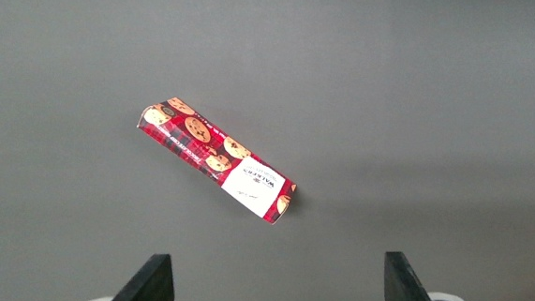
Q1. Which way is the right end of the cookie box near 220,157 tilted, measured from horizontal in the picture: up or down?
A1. down

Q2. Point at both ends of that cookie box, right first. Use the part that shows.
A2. 287,208 and 149,103

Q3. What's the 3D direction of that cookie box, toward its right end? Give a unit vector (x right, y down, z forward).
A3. x=0.79, y=0.61, z=-0.03

